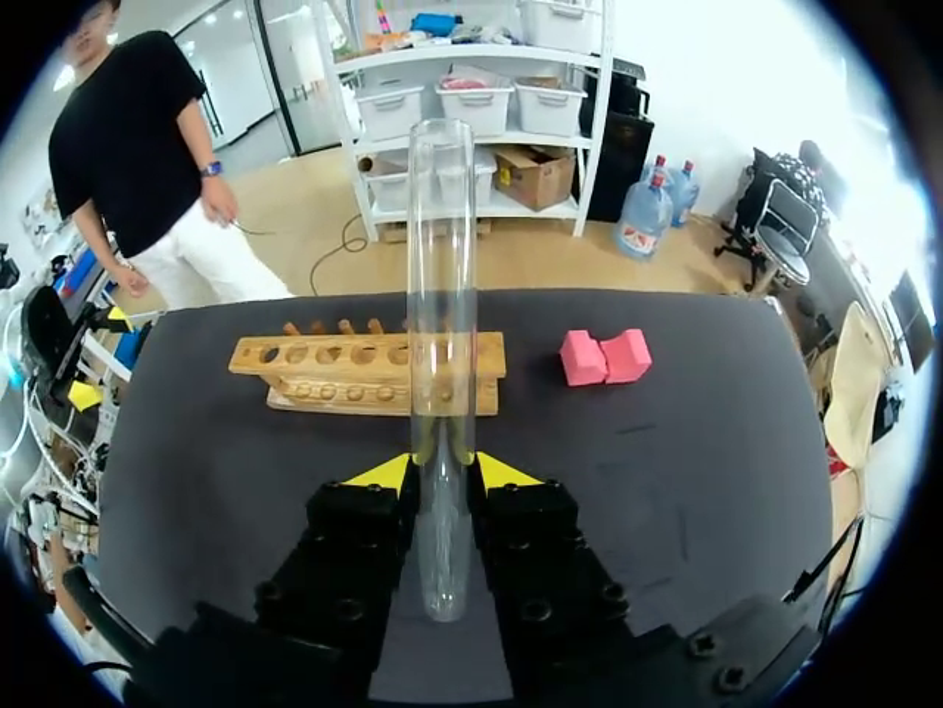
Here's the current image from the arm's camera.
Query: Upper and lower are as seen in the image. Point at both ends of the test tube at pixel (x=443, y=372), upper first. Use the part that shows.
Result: (x=444, y=120) and (x=446, y=621)
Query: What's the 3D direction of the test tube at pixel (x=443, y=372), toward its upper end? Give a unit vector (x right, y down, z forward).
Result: (0.01, -0.99, -0.11)
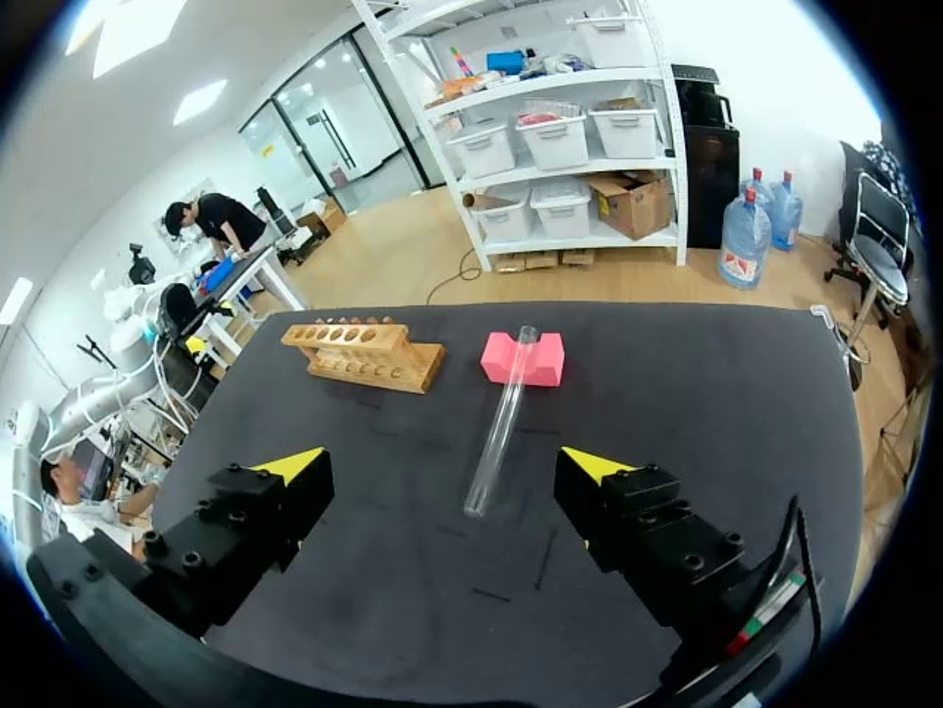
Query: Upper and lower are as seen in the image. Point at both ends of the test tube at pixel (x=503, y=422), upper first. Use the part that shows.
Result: (x=530, y=326) and (x=472, y=517)
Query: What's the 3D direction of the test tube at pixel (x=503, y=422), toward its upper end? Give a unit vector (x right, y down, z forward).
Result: (0.30, -0.86, 0.41)
